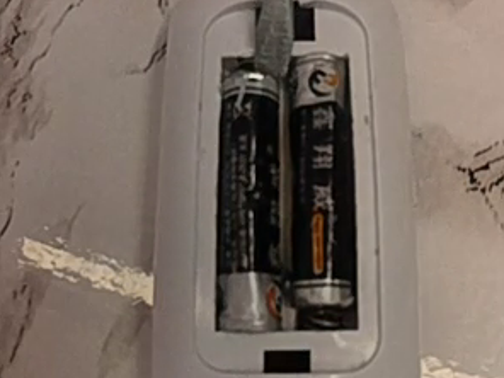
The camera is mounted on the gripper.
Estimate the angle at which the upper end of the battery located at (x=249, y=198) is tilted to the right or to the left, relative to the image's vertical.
2° right
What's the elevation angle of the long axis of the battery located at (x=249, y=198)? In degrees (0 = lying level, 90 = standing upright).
1°
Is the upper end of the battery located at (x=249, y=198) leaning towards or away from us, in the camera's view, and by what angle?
17° away
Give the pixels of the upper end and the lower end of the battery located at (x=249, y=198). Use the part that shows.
(x=254, y=66) and (x=246, y=331)
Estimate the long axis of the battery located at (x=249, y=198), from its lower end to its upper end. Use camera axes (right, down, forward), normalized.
(0.03, -0.96, 0.29)
